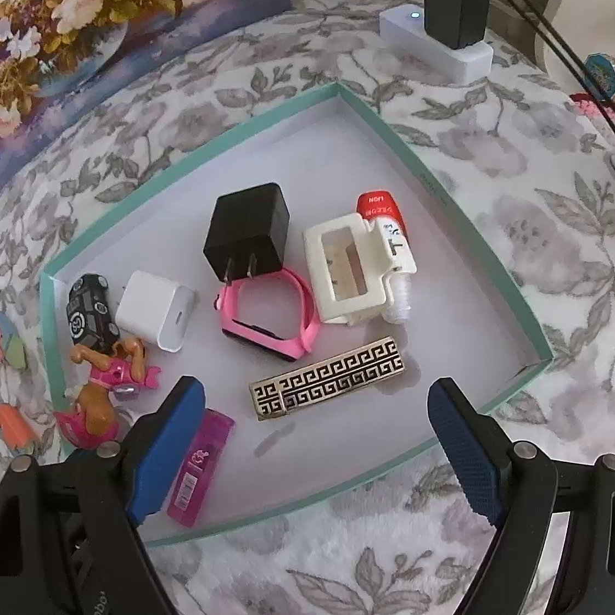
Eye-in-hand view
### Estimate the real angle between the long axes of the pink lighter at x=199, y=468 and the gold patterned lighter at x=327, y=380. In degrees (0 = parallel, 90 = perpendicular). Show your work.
Ends: lower x=176, y=523; upper x=223, y=414
Axis, upper to lower (right, down, forward): x=-0.41, y=0.90, z=-0.15
Other ends: right x=399, y=352; left x=253, y=406
Other axis, left to right: x=0.93, y=-0.36, z=-0.07
Result: 46 degrees

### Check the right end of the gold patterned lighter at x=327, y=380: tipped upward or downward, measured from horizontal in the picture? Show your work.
Ends: right x=399, y=352; left x=253, y=406
Result: up

